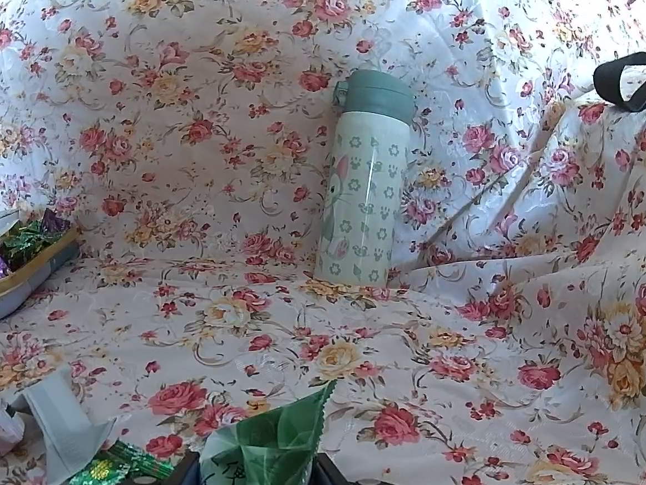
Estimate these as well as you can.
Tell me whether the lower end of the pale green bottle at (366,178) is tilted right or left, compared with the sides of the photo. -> left
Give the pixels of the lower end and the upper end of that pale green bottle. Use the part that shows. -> (348,286) and (380,71)
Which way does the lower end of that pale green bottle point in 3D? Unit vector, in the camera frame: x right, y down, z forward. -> (-0.16, 0.98, 0.08)
